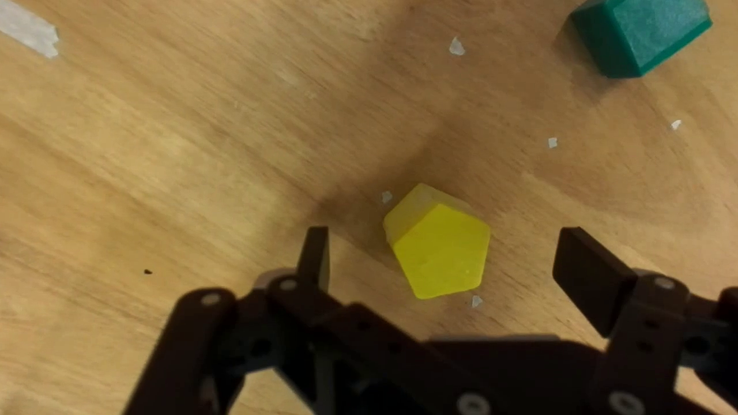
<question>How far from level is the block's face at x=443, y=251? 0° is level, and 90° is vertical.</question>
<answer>6°</answer>
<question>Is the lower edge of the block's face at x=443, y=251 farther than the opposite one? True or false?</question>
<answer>true</answer>
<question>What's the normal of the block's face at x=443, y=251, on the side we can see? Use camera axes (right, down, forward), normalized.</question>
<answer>x=-0.05, y=0.28, z=-0.96</answer>
